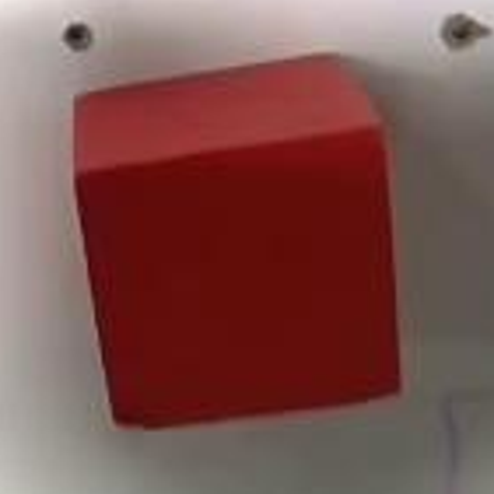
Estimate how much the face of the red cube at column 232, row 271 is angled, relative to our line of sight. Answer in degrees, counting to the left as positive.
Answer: -7
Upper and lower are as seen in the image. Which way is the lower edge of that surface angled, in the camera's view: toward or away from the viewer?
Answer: Away.
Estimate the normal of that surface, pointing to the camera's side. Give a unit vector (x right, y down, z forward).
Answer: x=0.11, y=0.38, z=-0.92
